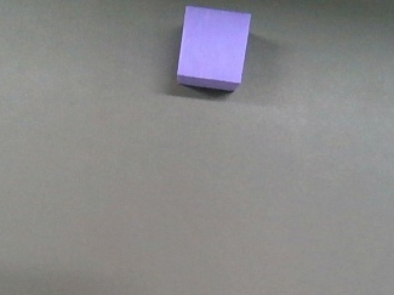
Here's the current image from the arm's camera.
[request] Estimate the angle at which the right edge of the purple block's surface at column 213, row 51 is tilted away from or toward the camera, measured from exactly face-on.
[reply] 5 degrees away
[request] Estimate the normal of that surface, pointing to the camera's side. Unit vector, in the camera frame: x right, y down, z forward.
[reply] (0.06, -0.01, -1.00)
